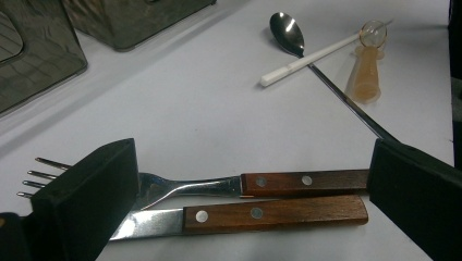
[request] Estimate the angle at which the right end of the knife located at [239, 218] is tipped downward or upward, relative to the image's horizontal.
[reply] Upward by 5°.
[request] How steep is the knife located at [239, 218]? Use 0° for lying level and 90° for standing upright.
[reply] 3°.
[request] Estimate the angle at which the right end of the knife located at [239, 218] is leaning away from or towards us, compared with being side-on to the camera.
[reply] Away from us by 7°.
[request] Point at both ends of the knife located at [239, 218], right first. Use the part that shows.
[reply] [365, 207] and [112, 227]
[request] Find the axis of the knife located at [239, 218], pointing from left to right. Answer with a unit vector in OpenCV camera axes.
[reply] (0.99, -0.05, 0.09)
